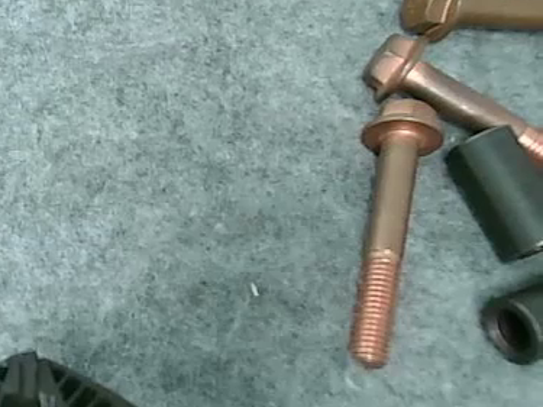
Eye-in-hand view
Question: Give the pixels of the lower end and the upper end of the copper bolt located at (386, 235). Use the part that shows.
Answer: (366, 367) and (407, 99)

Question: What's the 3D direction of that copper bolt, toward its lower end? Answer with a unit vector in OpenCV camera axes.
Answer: [-0.17, 0.89, -0.43]

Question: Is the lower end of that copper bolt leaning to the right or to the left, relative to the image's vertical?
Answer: left

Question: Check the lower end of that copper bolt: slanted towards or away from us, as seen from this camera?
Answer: towards

